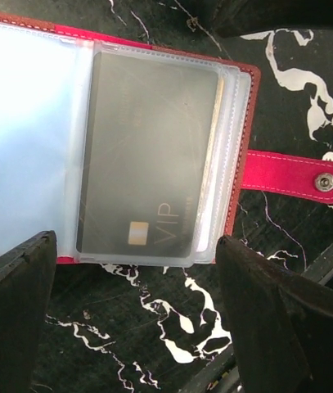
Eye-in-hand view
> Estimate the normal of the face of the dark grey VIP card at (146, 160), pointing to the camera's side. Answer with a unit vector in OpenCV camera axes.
x=0.28, y=0.22, z=-0.93
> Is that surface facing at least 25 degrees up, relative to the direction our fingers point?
yes
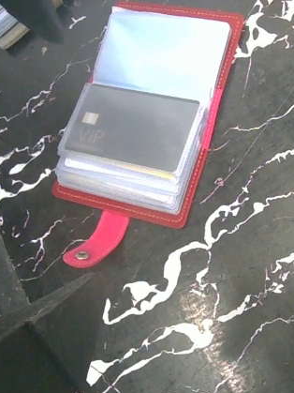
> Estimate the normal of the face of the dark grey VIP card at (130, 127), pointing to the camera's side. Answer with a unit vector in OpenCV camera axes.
x=-0.34, y=-0.33, z=-0.88
